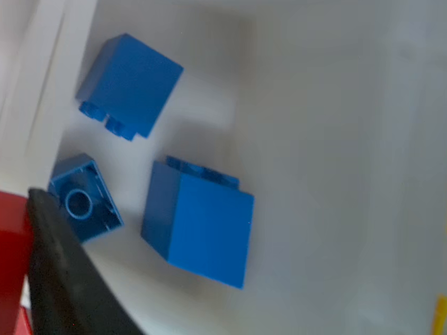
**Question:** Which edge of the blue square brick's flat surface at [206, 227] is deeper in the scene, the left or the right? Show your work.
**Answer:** Normal (right, down, forward): [0.47, 0.11, -0.87]
Result: The right edge.

